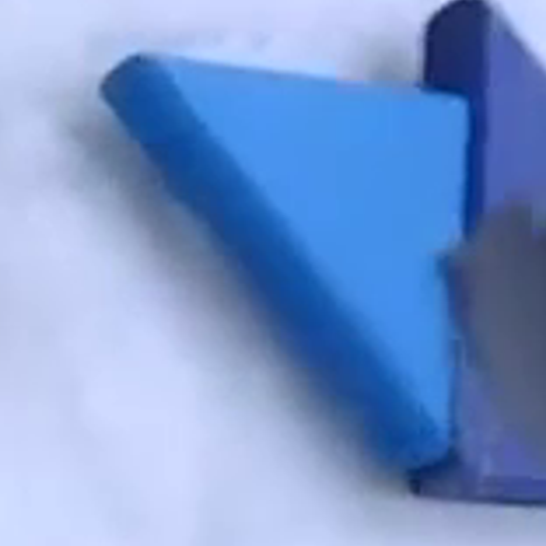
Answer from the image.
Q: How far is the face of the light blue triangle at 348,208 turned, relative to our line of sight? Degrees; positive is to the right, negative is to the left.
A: 38
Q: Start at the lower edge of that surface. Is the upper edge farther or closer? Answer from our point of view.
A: Farther.
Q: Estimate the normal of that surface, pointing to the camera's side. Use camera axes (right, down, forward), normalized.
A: x=0.56, y=-0.27, z=-0.78
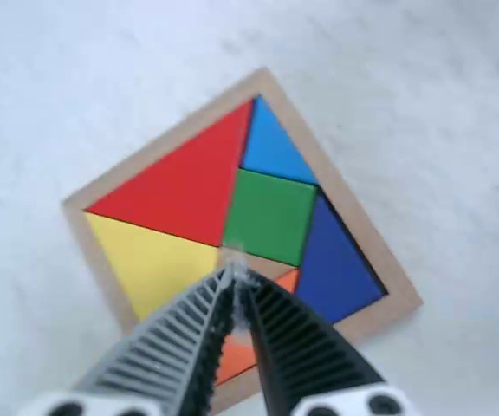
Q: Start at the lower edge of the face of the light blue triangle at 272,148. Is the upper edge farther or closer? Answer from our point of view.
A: Farther.
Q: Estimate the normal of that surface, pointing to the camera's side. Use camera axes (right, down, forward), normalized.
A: x=-0.22, y=-0.12, z=-0.97
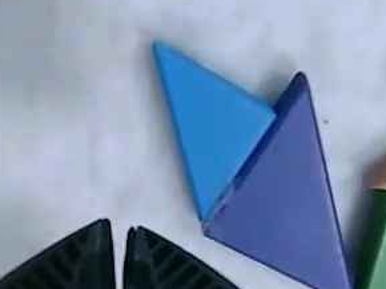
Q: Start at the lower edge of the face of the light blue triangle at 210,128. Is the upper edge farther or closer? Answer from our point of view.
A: Closer.
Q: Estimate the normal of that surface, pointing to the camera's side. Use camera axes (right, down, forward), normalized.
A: x=0.04, y=0.32, z=-0.95
